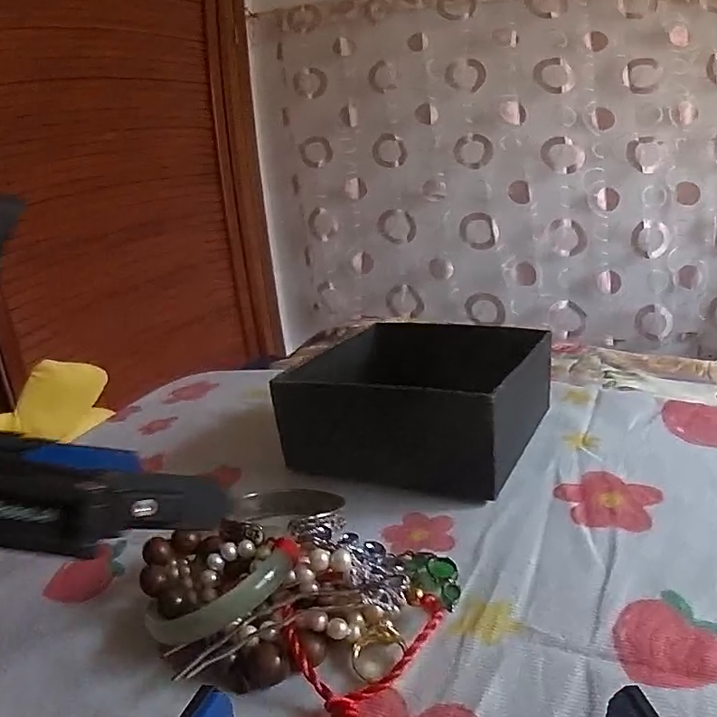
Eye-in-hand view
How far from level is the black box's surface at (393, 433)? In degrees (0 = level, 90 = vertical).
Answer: 90°
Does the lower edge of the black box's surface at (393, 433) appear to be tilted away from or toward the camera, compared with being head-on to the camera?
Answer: away from the camera
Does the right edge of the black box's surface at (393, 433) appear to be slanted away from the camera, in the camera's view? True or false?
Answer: false
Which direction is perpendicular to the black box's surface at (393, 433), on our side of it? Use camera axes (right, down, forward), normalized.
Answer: x=-0.49, y=0.30, z=-0.82
